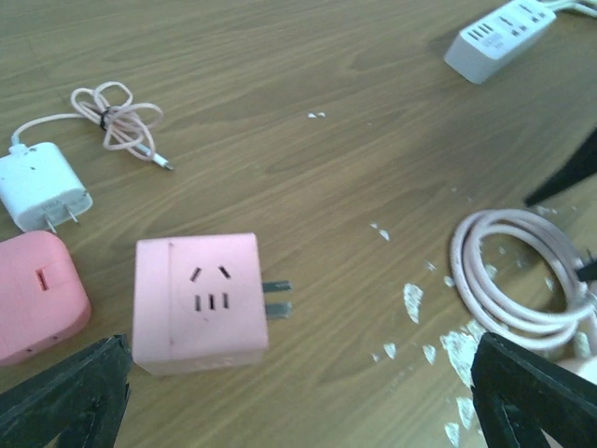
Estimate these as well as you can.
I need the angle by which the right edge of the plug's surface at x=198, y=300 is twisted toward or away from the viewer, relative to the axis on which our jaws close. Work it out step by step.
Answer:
Normal (right, down, forward): x=0.17, y=-0.45, z=-0.87
Line between the fingertips: x=1.00, y=-0.01, z=0.00
Result: 10° away.
